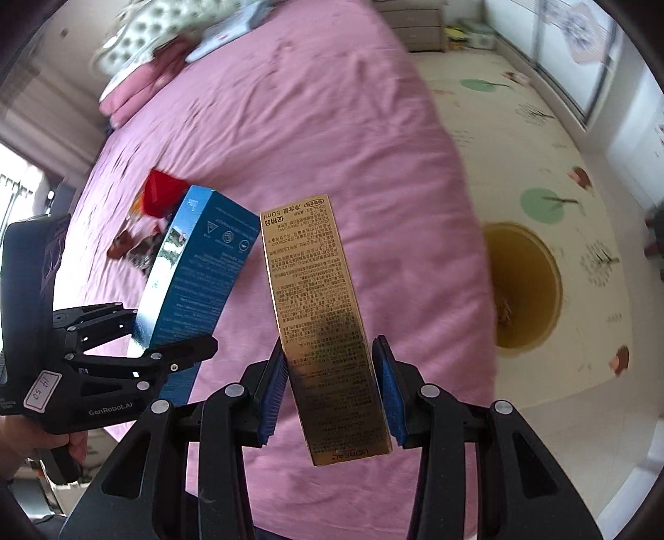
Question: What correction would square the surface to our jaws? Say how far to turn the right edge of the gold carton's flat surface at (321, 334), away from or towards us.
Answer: turn it 6 deg away from us

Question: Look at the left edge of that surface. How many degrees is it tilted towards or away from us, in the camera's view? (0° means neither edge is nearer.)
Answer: 8 deg away

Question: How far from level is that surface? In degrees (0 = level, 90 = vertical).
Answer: 13 deg

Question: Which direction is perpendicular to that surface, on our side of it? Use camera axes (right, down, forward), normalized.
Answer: x=-0.10, y=-0.24, z=-0.96

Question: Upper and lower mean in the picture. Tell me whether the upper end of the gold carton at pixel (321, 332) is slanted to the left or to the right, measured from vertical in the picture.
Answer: left

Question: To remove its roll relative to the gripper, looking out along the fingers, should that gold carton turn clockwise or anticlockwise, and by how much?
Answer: turn it 15 deg clockwise

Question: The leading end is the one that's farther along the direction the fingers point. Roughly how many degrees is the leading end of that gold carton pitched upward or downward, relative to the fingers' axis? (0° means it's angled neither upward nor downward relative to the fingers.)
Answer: 62 deg up

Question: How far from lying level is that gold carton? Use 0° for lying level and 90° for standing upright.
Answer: 6 deg

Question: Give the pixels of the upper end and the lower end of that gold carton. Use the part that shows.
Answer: (292, 200) and (353, 462)

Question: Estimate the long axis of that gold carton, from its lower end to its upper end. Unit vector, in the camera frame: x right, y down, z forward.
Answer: x=-0.23, y=-0.94, z=0.26

